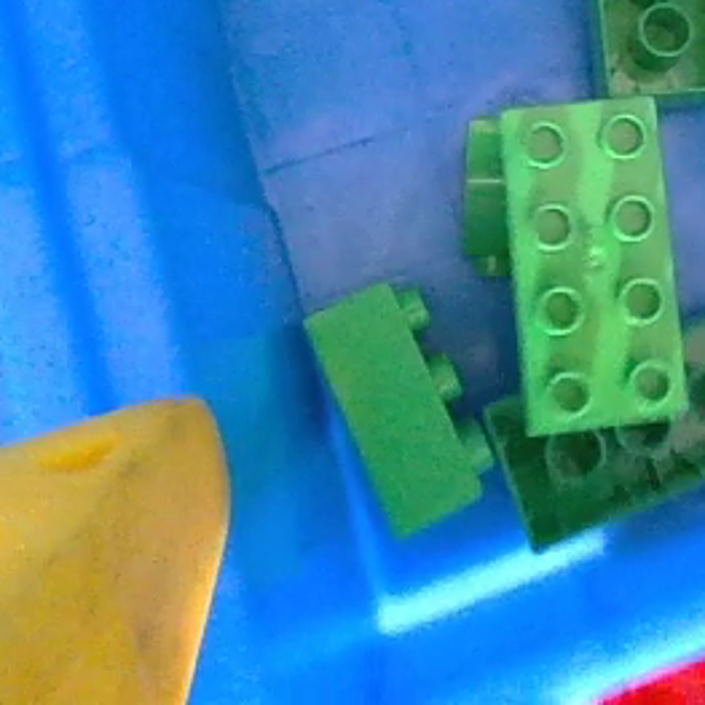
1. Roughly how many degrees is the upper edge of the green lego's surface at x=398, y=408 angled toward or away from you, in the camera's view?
7 degrees toward.
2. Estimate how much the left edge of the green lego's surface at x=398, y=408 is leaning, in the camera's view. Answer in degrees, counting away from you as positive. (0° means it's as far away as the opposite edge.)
3
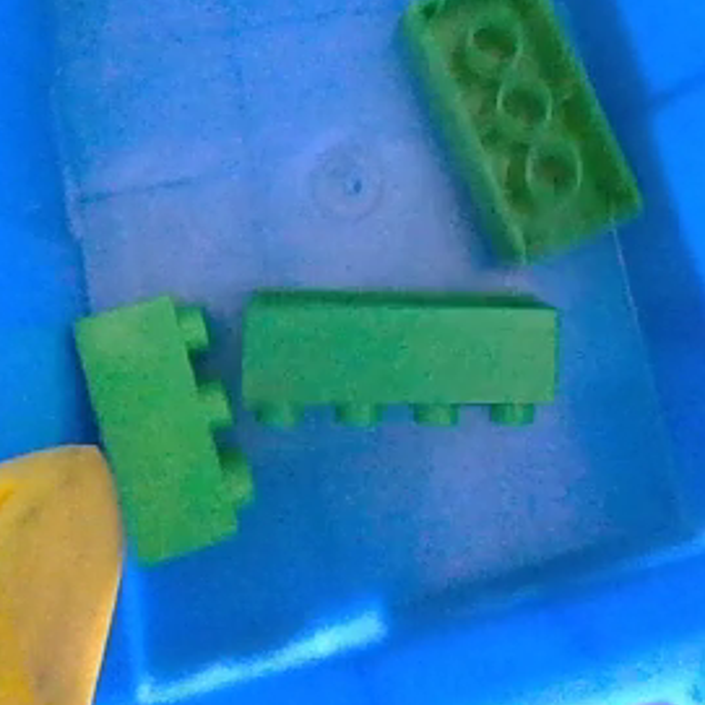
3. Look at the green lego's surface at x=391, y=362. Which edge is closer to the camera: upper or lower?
Upper.
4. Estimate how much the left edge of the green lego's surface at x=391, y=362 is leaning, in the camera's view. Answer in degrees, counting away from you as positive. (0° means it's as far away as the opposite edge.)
0
